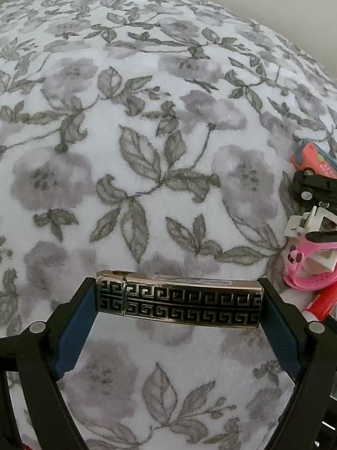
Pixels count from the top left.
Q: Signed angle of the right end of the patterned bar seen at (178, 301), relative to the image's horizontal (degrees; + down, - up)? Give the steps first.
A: Ends: right (263, 306); left (93, 289)
Result: 6
